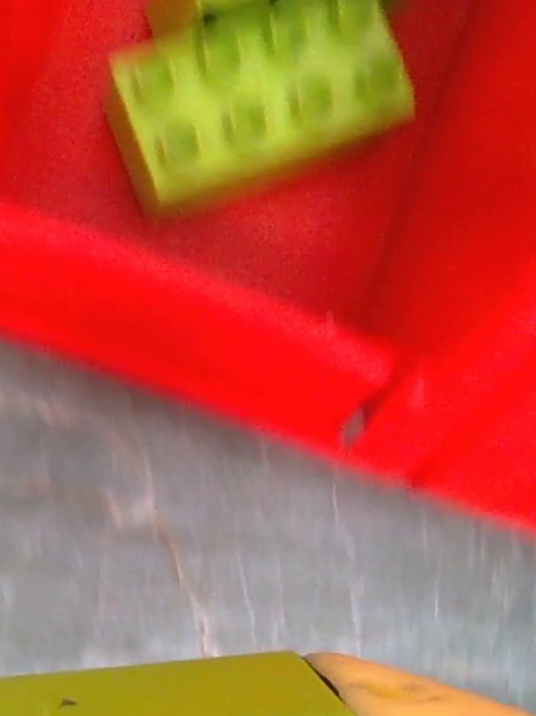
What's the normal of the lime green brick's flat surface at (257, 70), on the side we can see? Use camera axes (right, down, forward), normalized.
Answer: [0.31, -0.10, -0.95]
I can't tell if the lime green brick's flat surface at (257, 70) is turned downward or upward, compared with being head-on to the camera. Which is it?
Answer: up
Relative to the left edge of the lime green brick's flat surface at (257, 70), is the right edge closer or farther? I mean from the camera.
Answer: farther
